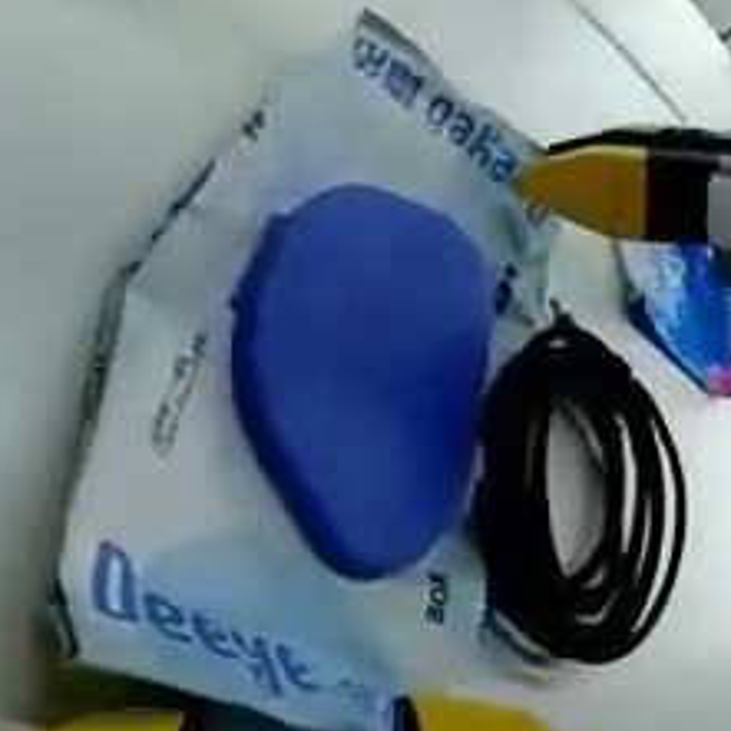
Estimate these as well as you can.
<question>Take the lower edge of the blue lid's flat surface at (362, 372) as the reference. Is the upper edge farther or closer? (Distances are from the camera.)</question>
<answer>farther</answer>
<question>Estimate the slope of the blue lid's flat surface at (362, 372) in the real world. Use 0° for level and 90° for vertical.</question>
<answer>2 degrees</answer>
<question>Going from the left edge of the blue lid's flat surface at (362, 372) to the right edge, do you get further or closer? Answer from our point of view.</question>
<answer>further</answer>
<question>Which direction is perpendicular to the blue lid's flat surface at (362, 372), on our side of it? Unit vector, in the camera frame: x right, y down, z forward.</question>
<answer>x=0.61, y=-0.31, z=-0.73</answer>
